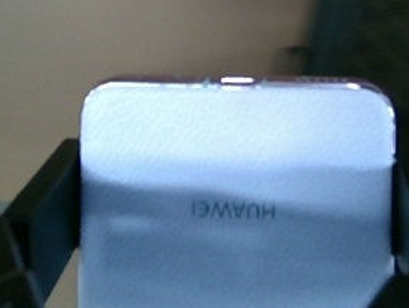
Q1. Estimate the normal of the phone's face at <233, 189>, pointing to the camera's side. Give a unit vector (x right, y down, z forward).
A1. x=-0.16, y=0.27, z=-0.95

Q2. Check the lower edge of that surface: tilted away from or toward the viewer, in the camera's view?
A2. away

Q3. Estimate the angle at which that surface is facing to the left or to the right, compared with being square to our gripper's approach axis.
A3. 2° left

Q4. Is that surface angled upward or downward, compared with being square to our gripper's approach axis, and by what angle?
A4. 10° up

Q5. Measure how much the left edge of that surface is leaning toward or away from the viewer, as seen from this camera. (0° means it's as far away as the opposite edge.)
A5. 6° away

